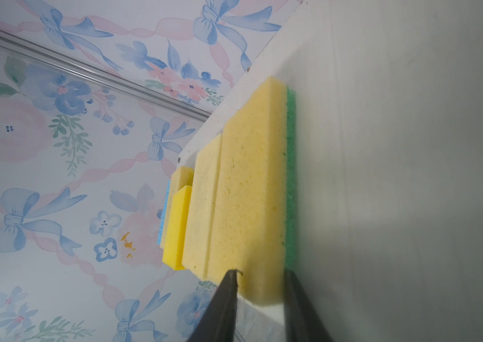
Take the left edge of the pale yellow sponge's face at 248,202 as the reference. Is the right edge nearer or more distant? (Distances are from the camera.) Nearer
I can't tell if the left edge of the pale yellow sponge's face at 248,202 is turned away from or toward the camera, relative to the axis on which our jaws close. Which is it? Away from the camera
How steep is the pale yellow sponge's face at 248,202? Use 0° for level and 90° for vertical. 2 deg
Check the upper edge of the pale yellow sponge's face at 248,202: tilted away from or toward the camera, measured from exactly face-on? Away from the camera
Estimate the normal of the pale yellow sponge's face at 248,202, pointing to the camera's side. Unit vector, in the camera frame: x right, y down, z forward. (-0.86, -0.19, -0.47)
